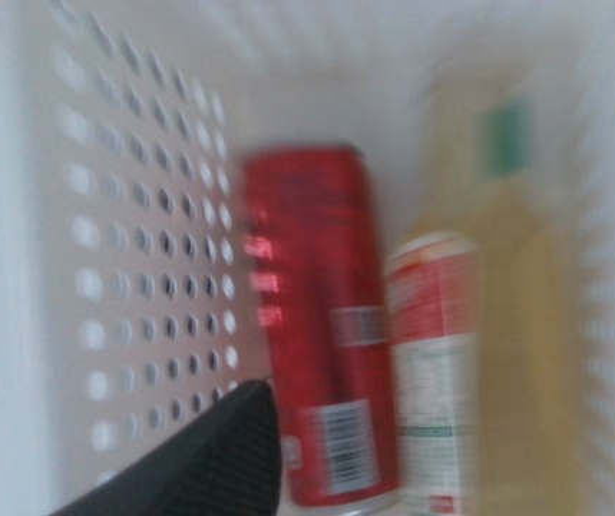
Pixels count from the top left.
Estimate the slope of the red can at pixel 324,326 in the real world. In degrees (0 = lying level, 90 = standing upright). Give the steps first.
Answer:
Ends: upper 305,146; lower 342,515
Axis, lower to upper (right, down, forward): [-0.10, -0.99, 0.12]
Up: [-0.21, -0.03, -0.98]
Result: 4 degrees.
